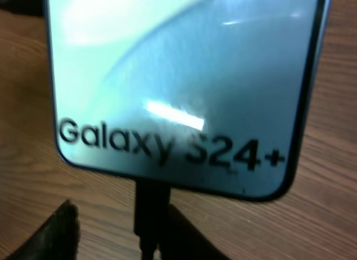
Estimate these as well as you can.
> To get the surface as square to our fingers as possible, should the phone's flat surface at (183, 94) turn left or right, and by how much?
Turn it 22° right.
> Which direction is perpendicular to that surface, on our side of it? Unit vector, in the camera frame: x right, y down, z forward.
x=-0.16, y=0.24, z=-0.96
